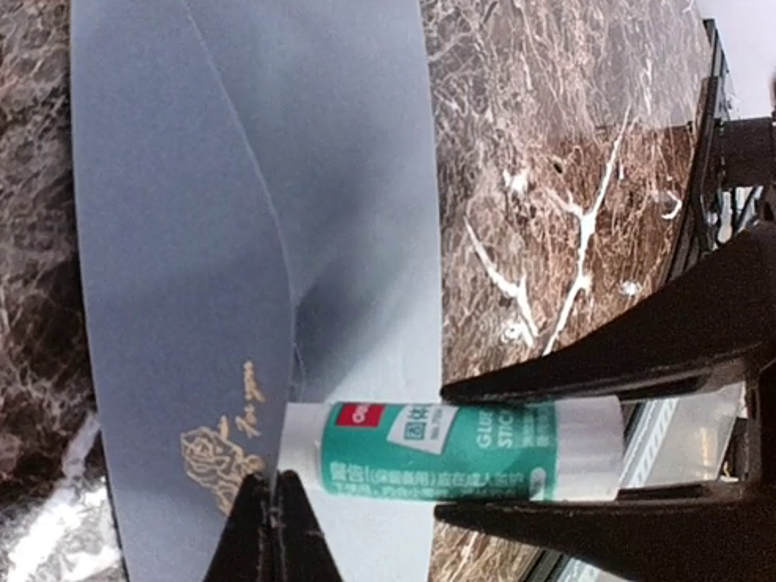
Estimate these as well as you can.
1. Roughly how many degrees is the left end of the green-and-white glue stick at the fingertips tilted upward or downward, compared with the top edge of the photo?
Down by 1°.
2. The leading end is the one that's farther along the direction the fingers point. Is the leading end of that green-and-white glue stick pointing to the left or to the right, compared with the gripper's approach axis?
Left.
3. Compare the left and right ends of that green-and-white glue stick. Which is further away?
Left.
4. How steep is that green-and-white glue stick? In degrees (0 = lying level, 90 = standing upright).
57°.
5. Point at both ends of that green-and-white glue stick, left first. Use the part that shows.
x=280, y=450 and x=622, y=443
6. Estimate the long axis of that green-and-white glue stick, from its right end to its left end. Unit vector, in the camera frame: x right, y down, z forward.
[-0.97, 0.08, 0.25]
